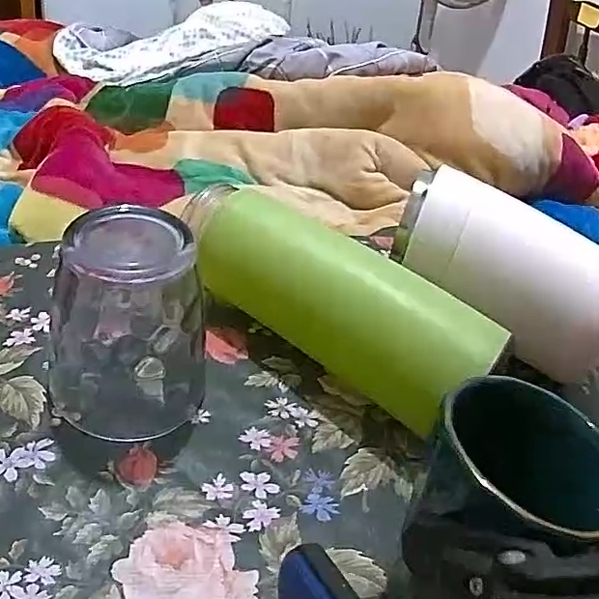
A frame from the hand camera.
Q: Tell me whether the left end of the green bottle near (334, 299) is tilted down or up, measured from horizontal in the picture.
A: up
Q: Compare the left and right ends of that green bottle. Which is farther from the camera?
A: left
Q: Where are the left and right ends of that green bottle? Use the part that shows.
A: (181, 211) and (478, 399)
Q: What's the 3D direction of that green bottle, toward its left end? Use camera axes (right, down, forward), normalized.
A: [-0.80, -0.49, 0.35]
